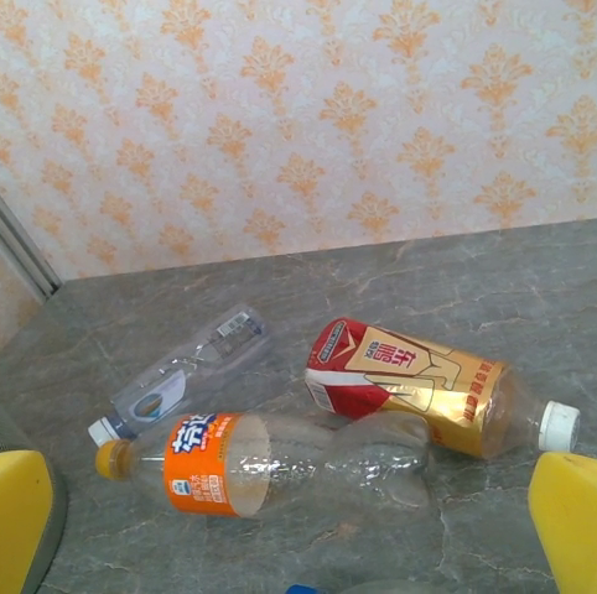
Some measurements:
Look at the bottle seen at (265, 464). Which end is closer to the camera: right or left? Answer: Right.
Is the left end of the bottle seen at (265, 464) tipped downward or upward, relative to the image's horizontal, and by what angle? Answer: 0°.
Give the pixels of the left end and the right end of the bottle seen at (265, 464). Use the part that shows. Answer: (96, 464) and (431, 462)
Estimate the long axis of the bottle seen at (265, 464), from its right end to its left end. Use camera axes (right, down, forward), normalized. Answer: x=-0.95, y=0.11, z=0.28
